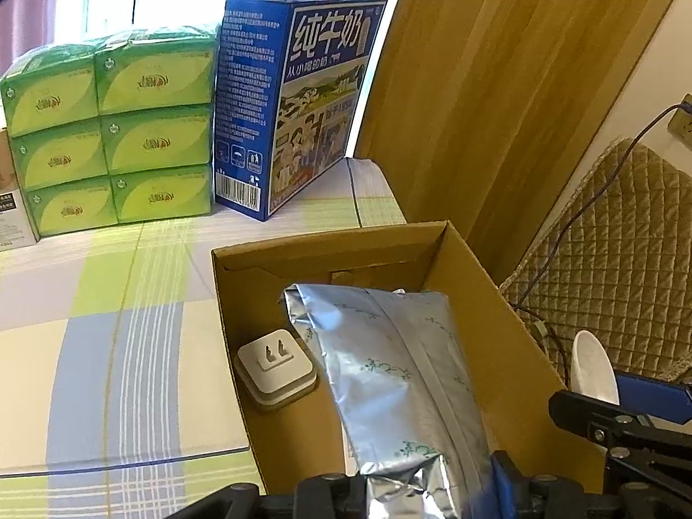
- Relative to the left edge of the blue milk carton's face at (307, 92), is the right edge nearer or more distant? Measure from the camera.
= More distant.
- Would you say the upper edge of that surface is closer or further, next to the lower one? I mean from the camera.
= Closer.
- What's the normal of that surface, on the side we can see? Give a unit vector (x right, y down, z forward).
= x=0.88, y=0.41, z=-0.25
